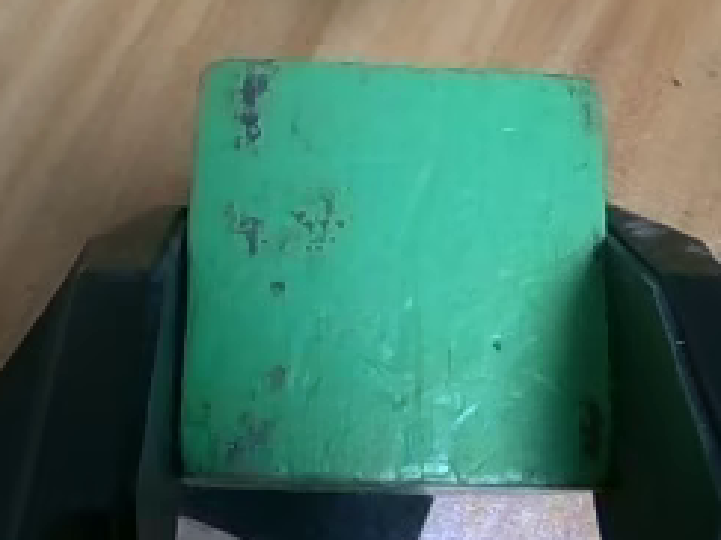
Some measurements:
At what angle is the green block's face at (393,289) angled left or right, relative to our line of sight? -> 8 degrees right
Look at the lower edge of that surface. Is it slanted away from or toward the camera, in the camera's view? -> Toward the camera
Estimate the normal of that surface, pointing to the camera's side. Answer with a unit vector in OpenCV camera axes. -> [0.11, -0.21, -0.97]
